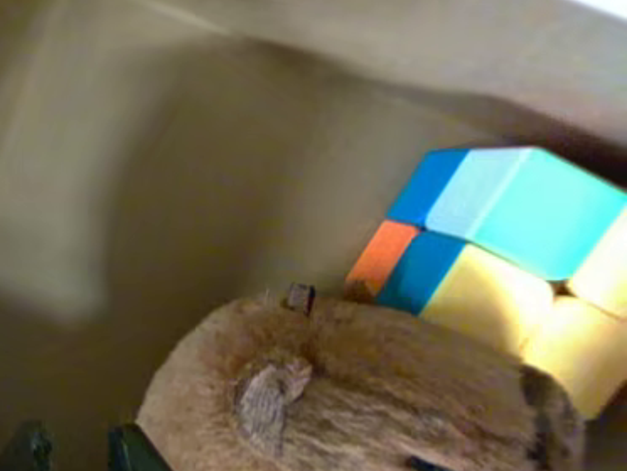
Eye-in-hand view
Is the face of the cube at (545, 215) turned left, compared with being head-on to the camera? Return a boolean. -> False
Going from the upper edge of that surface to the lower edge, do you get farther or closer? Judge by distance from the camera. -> Farther.
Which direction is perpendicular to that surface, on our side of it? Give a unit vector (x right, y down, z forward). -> x=0.25, y=0.15, z=-0.96
